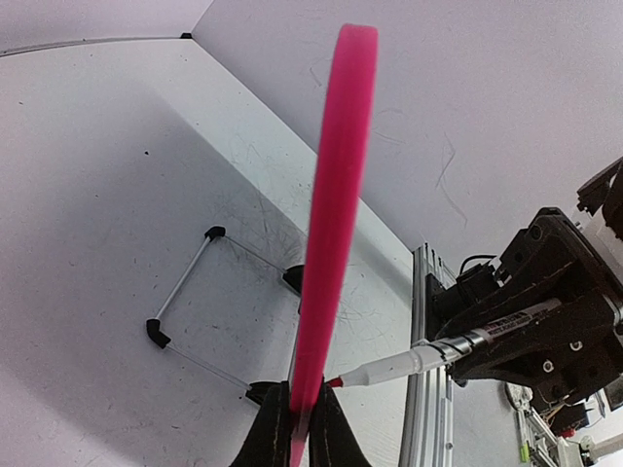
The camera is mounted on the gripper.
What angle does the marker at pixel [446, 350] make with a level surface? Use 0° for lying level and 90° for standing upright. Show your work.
Ends: right [560, 300]; left [329, 386]
Axis, left to right (right, down, forward): x=0.95, y=-0.12, z=0.28
Up: x=0.65, y=-0.56, z=-0.52
Result: 33 degrees

